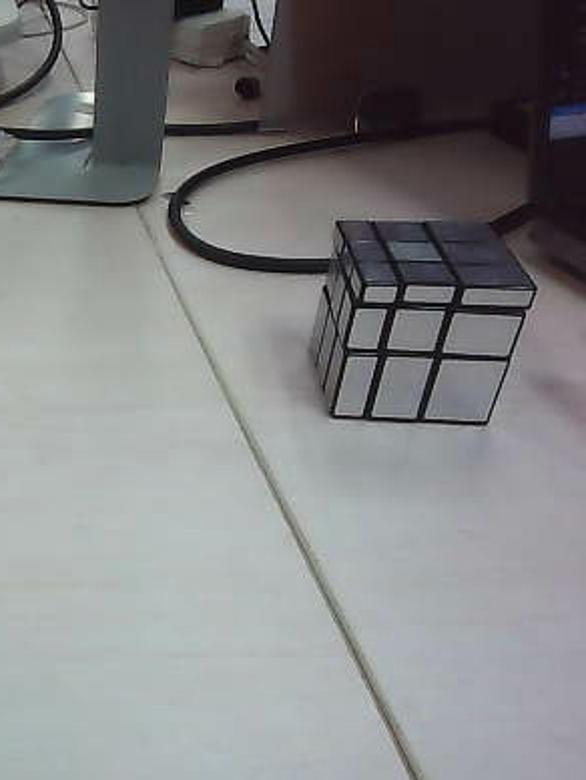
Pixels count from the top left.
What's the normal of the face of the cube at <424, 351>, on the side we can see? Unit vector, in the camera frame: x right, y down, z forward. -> (0.11, 0.52, -0.85)
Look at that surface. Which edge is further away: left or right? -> right
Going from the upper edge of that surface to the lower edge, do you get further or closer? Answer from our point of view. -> further
